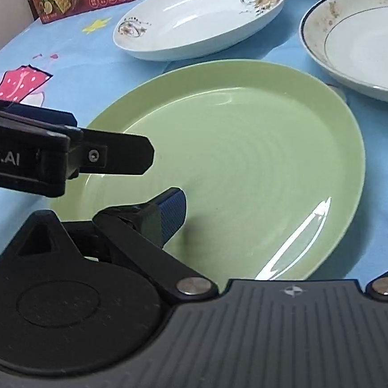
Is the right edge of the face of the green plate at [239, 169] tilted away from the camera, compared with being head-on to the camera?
nope

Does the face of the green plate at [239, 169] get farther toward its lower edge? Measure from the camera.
nope

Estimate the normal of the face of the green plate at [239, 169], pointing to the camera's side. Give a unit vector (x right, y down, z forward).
x=-0.36, y=-0.56, z=-0.75

